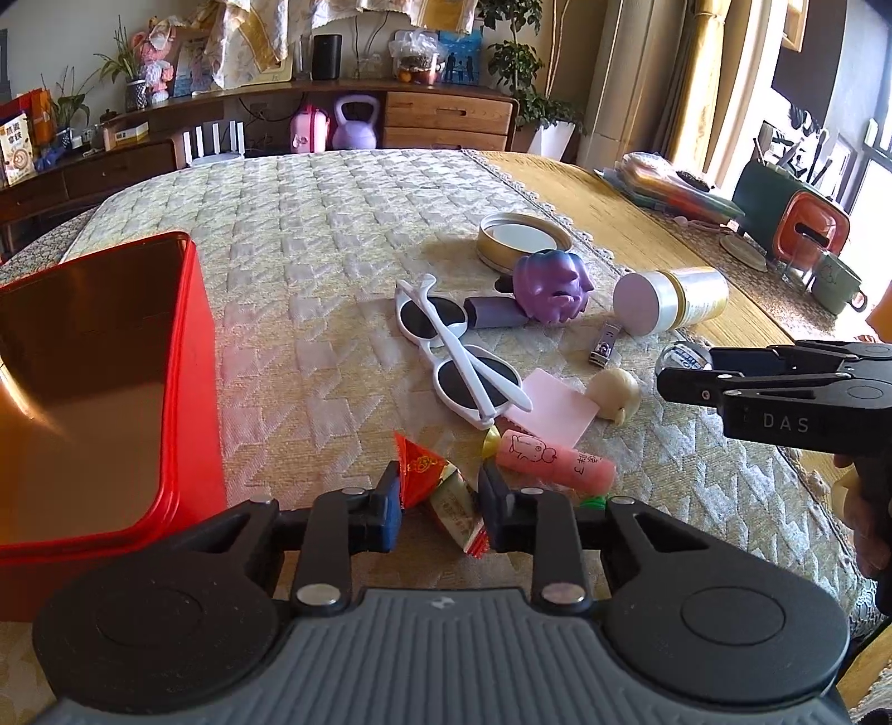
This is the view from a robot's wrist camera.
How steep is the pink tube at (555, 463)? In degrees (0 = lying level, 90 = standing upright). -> 7°
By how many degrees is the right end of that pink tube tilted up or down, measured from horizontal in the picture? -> Down by 19°
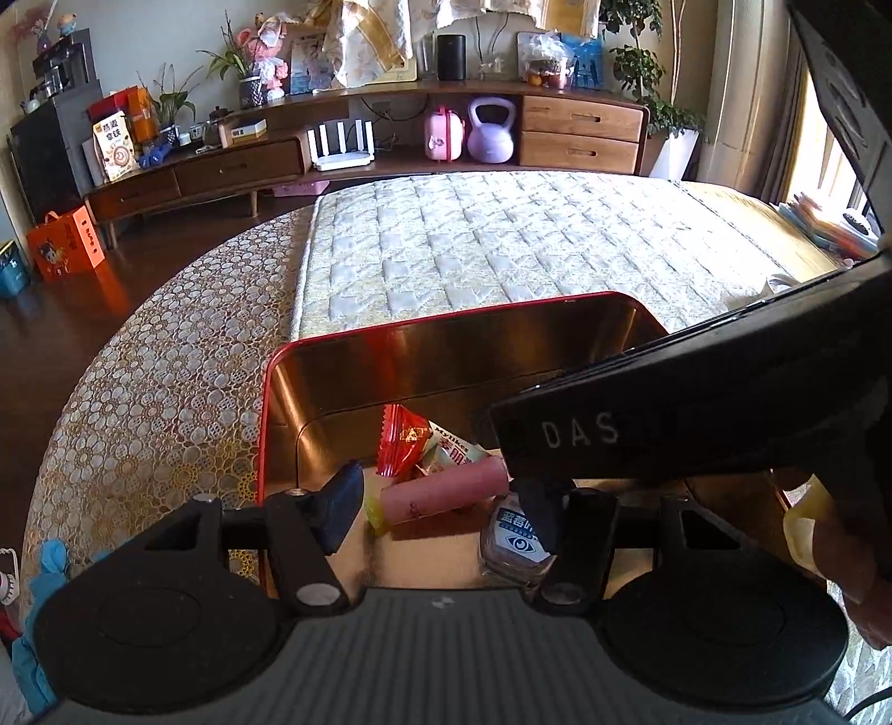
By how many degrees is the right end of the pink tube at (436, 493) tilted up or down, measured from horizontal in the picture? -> Up by 17°
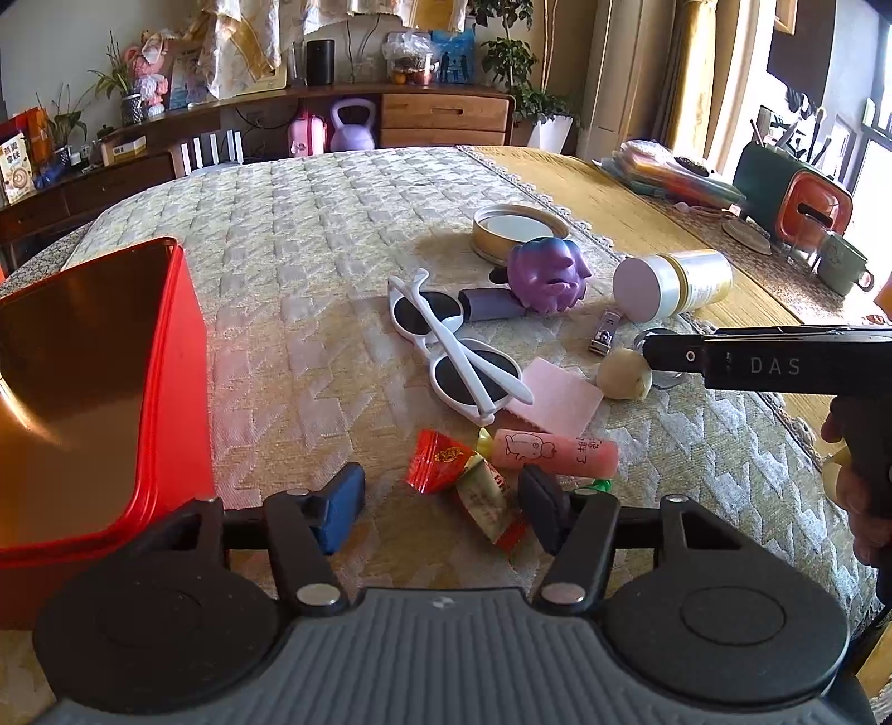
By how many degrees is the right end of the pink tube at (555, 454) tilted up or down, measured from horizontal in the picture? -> Down by 10°
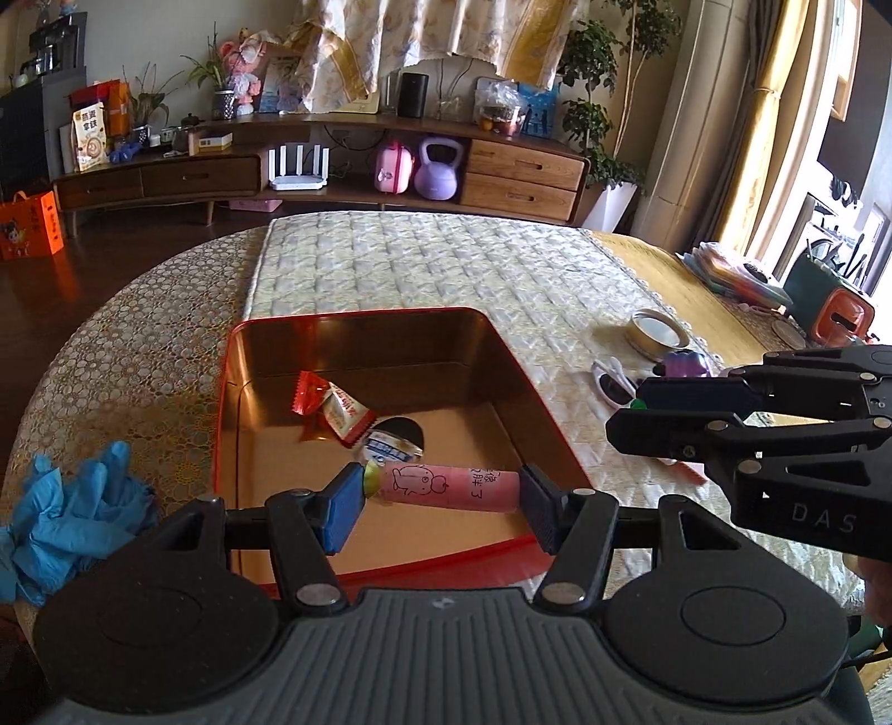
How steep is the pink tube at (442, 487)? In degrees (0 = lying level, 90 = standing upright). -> 9°
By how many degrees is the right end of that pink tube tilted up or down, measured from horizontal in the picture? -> Down by 4°
